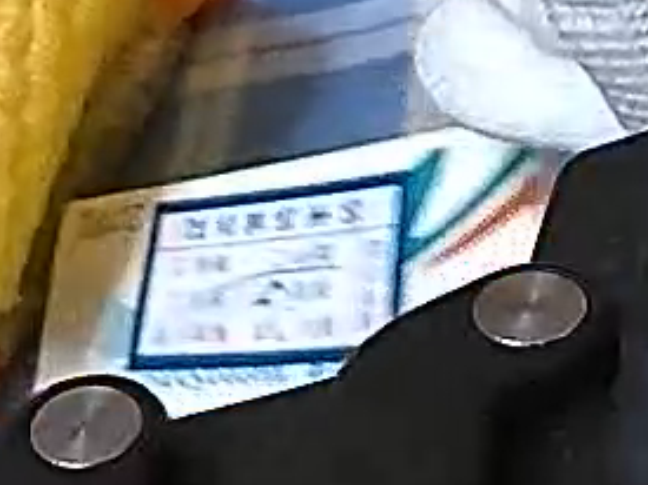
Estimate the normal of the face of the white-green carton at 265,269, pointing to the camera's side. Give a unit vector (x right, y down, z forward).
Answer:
x=-0.56, y=-0.39, z=-0.73
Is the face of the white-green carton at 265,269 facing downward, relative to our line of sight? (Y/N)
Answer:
N
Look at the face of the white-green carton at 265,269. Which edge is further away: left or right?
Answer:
the left edge
